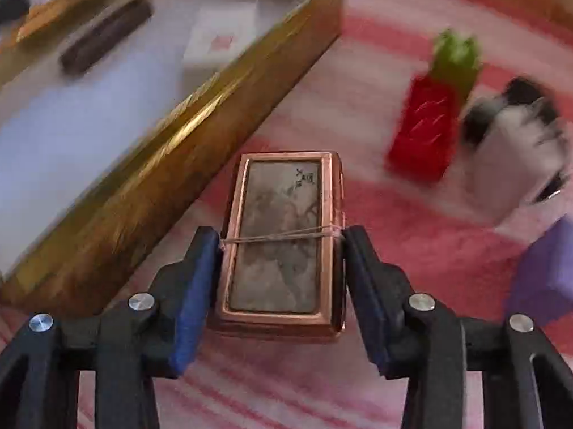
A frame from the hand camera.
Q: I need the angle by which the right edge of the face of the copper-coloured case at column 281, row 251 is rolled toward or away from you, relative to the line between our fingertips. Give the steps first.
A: Normal (right, down, forward): x=-0.15, y=-0.48, z=-0.86
Line between the fingertips: x=1.00, y=0.00, z=0.03
Result: Toward by 10°
